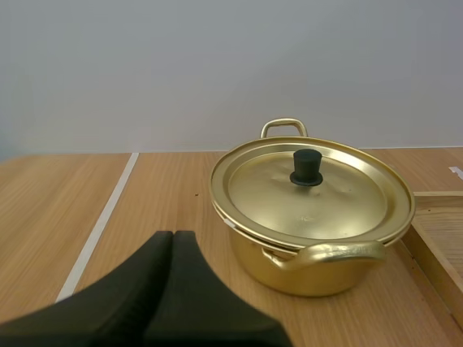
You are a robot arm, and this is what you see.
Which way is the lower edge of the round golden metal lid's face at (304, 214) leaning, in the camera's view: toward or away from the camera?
Toward.
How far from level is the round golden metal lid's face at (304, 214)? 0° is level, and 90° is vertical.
3 degrees.
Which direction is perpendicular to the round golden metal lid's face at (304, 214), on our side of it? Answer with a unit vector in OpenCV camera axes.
(-0.05, -0.86, -0.50)
